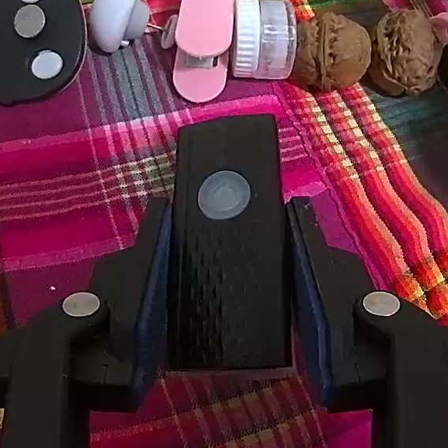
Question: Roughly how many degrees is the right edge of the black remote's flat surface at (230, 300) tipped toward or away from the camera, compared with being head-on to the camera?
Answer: 7° toward the camera

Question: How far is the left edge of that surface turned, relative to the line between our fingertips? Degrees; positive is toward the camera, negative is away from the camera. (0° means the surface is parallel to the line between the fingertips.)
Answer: -8

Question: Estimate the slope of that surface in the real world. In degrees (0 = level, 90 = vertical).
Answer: 19°

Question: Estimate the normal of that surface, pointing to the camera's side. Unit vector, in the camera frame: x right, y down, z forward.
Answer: [-0.13, -0.22, -0.97]

